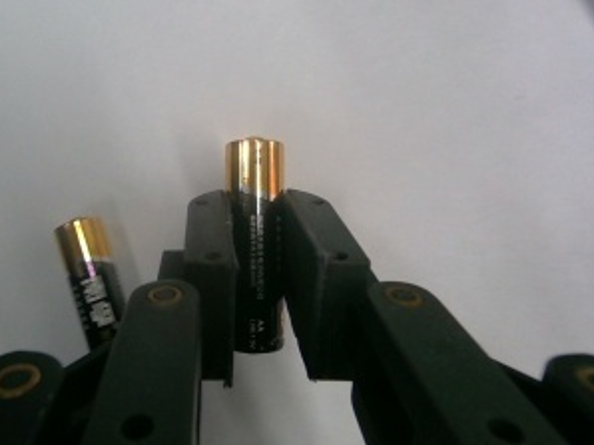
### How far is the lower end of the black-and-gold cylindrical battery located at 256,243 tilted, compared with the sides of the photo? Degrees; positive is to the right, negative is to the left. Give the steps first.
Ends: lower 263,352; upper 249,138
Result: 4

